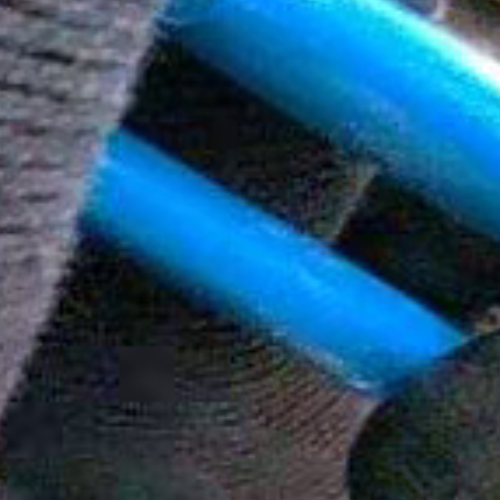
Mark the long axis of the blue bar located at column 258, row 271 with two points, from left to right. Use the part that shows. column 89, row 175 and column 438, row 375
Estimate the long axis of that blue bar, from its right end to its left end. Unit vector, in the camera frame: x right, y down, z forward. (-0.81, -0.51, -0.30)
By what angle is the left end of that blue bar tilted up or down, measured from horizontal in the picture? Up by 30°
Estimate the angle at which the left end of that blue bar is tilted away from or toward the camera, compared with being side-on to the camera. Toward by 18°
